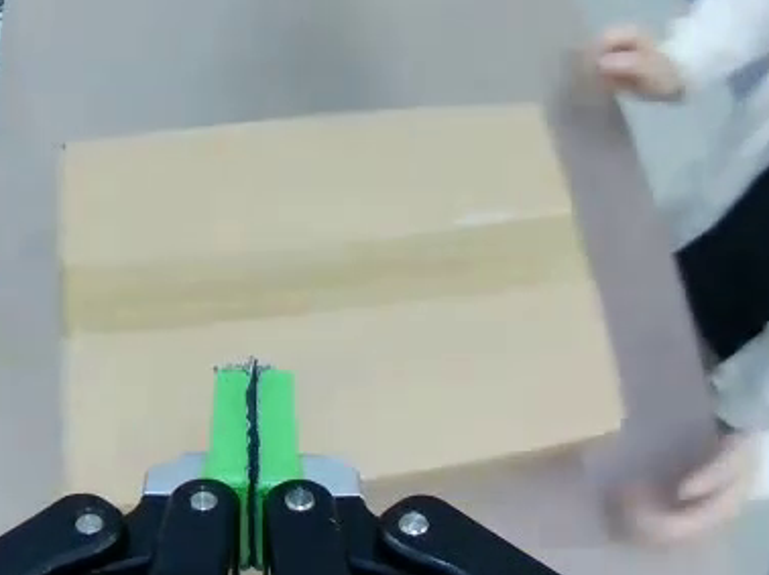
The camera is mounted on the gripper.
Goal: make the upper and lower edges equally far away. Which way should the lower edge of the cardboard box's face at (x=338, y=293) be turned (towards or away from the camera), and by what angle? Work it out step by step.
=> Normal (right, down, forward): (0.16, -0.35, -0.92)
Result: Turn it away from the camera by 20°
